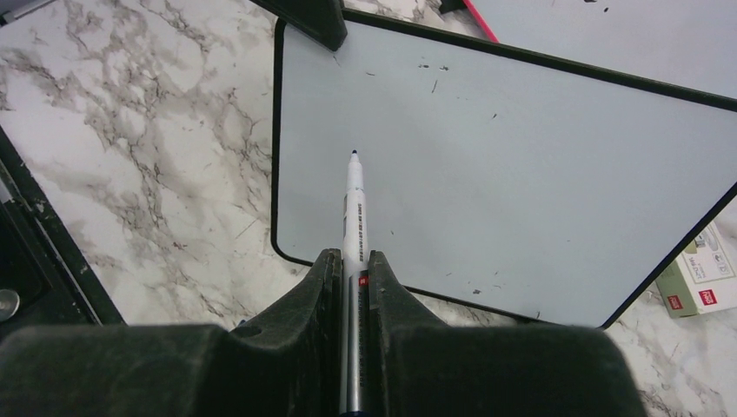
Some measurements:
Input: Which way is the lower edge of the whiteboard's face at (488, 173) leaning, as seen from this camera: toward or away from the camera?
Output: away
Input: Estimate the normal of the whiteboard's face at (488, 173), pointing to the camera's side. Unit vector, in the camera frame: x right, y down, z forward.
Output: (-0.16, 0.59, -0.79)
